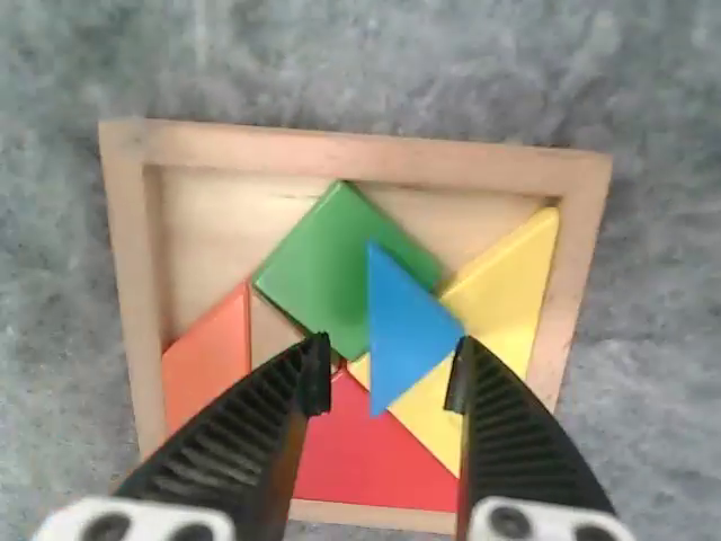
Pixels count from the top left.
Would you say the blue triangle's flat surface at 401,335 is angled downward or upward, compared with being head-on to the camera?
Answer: Downward.
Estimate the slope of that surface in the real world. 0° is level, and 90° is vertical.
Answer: 4°.
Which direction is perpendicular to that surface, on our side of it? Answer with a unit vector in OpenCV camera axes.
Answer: [0.00, 0.34, -0.94]
